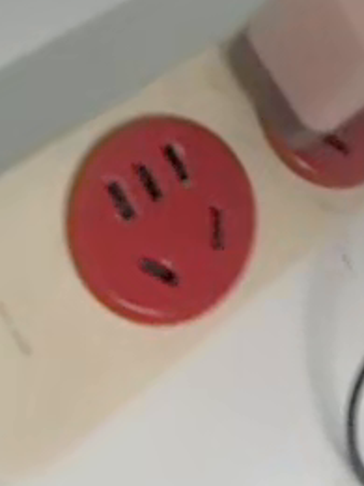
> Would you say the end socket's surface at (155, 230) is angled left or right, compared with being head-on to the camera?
Right.
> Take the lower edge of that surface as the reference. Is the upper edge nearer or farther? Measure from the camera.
Farther.
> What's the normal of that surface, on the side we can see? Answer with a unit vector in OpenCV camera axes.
(0.43, -0.15, -0.89)
